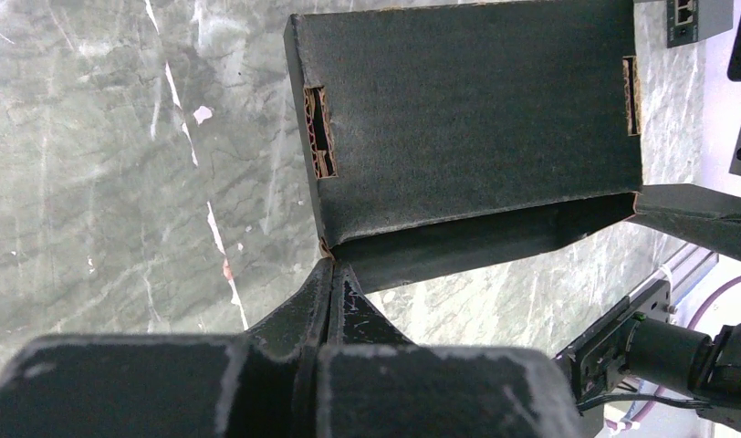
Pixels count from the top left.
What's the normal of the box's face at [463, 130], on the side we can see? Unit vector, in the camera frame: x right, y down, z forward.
x=0.22, y=0.09, z=-0.97

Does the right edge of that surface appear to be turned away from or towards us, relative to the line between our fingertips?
away

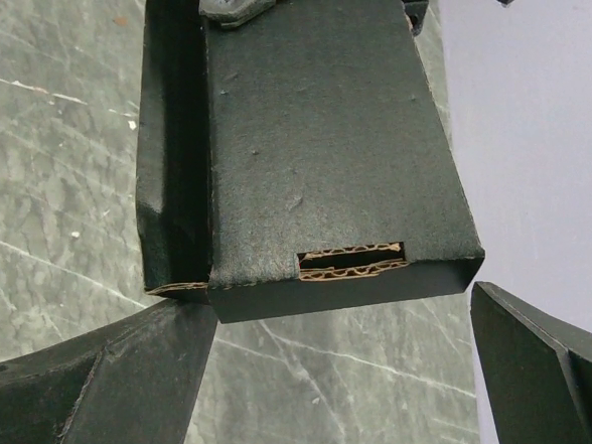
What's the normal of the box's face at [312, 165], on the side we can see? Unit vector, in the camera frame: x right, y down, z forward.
x=-0.03, y=-0.45, z=-0.89

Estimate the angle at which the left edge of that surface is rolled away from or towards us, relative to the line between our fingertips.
towards by 6°

